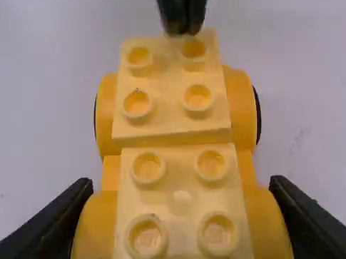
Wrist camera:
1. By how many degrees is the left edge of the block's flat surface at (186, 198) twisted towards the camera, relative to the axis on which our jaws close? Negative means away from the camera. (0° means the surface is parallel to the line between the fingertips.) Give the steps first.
Normal (right, down, forward): (-0.02, -0.44, -0.90)
Line between the fingertips: (1.00, -0.01, -0.05)
Result: 1
